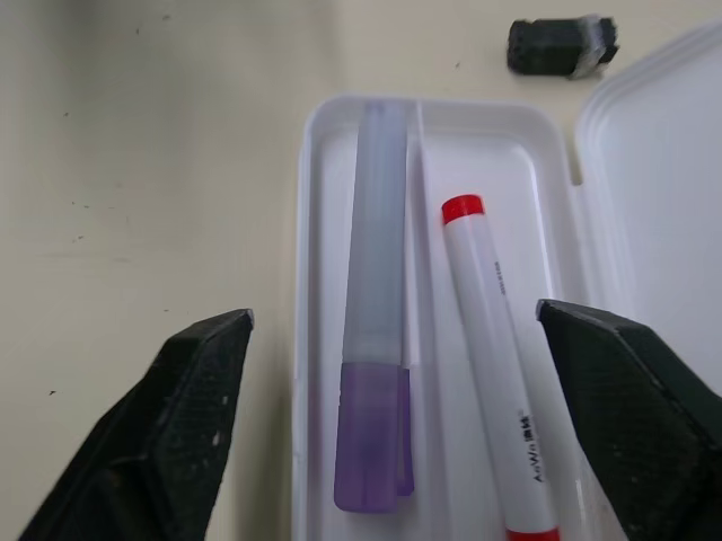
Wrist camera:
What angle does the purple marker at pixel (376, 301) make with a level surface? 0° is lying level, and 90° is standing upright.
6°.

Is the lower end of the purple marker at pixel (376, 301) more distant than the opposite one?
No.

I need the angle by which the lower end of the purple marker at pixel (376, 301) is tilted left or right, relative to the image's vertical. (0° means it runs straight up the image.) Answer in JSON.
{"direction": "left", "degrees": 2}

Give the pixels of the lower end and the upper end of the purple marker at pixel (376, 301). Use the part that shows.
(370, 513) and (381, 102)

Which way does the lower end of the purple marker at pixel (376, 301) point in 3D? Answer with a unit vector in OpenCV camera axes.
(-0.04, 0.92, -0.38)

